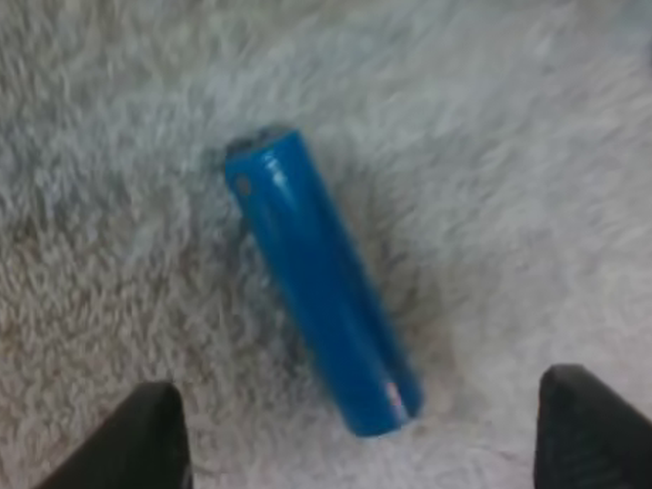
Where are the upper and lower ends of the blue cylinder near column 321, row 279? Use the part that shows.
column 252, row 135 and column 394, row 430
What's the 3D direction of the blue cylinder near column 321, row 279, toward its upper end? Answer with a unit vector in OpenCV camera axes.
[-0.41, -0.86, -0.29]
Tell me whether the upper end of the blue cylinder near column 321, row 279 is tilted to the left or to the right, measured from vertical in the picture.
to the left
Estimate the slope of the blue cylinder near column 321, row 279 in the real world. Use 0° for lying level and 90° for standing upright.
3°
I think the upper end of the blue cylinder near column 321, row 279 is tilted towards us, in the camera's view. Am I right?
yes
